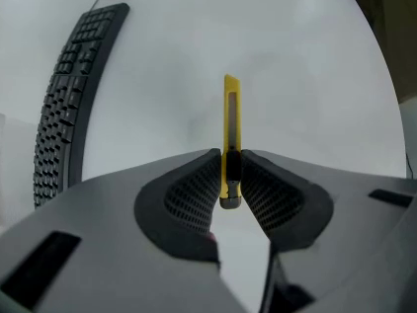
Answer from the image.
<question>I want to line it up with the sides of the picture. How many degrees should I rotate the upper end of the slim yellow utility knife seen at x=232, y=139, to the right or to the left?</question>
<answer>turn it 2 degrees left</answer>
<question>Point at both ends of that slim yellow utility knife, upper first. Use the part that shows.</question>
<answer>x=233, y=75 and x=229, y=209</answer>
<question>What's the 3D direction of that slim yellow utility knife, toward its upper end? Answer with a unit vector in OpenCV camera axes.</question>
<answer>x=0.04, y=-0.98, z=-0.20</answer>
